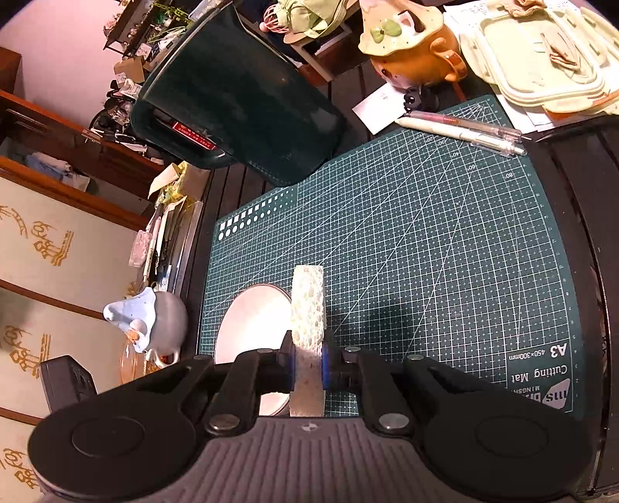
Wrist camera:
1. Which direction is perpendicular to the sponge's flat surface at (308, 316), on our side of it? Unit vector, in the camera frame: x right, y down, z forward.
x=-0.07, y=-0.57, z=-0.82
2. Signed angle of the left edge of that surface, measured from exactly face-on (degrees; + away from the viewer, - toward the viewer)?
4
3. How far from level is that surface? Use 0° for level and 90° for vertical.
37 degrees
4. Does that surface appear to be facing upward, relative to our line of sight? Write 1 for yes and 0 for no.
1
